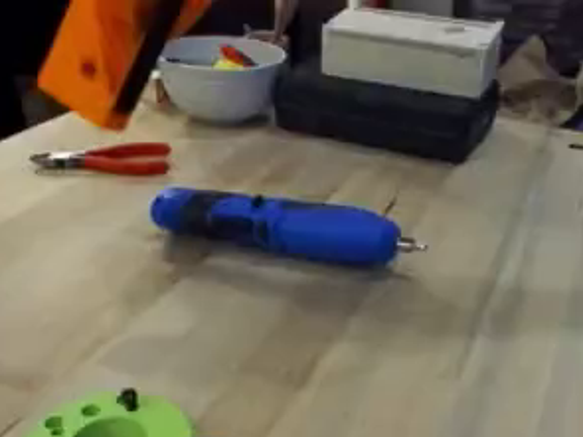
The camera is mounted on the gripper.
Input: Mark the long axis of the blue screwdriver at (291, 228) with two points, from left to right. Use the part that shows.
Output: (151, 207) and (425, 248)
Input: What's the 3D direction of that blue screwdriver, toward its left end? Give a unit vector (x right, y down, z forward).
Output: [-0.94, -0.13, 0.32]
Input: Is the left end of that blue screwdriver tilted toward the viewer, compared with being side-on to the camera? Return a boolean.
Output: False
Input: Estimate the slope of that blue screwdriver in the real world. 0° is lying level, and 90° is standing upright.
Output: 2°.
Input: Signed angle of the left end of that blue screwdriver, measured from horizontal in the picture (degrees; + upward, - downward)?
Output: 8
